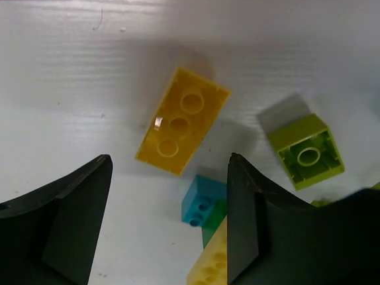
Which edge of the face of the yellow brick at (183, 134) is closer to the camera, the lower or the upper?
The upper edge.
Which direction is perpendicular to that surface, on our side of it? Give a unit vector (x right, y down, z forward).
[0.01, 0.50, -0.86]
